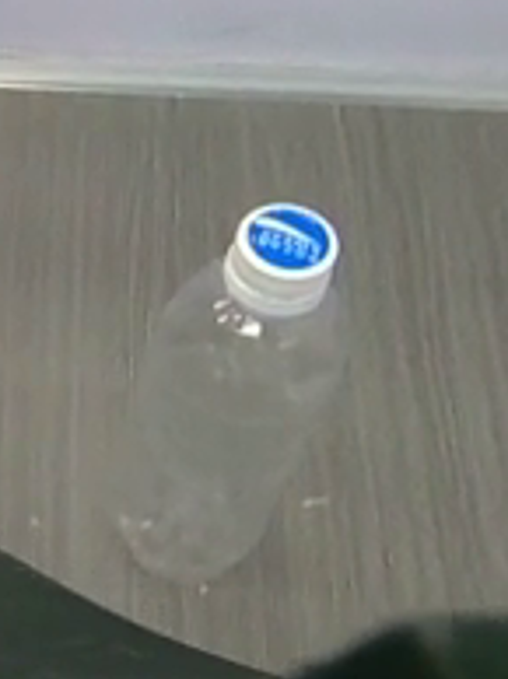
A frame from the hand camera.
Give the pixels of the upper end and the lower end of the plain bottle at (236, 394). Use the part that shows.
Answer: (303, 207) and (168, 579)
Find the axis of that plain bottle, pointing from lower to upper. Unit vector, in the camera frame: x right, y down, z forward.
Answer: [0.21, -0.61, -0.77]
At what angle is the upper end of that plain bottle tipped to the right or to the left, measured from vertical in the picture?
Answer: 20 degrees right
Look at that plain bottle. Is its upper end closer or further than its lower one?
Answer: Closer
